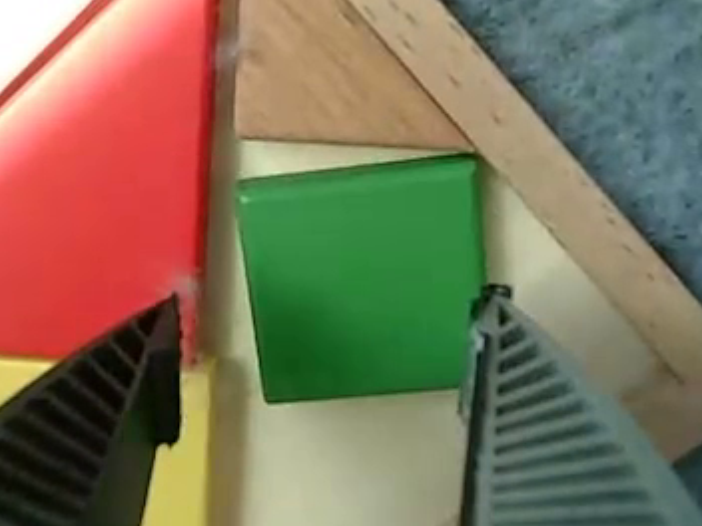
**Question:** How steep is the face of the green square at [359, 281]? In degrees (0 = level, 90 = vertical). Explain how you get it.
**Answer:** Normal (right, down, forward): [0.00, 0.33, -0.94]
Up: [0.04, 0.32, -0.95]
Result: 2°

